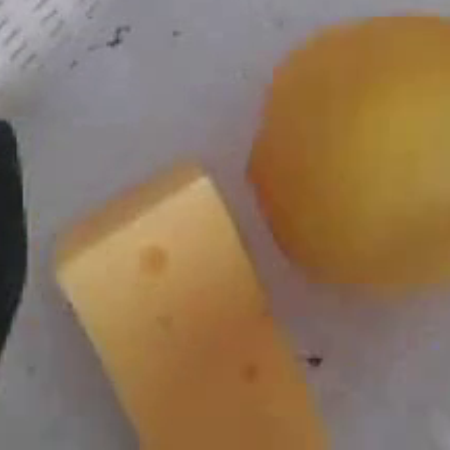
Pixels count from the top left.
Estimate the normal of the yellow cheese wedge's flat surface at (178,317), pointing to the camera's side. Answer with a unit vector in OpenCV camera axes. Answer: (0.25, 0.35, -0.90)
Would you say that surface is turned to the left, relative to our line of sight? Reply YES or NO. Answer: NO
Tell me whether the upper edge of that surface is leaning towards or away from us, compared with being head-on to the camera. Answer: towards us
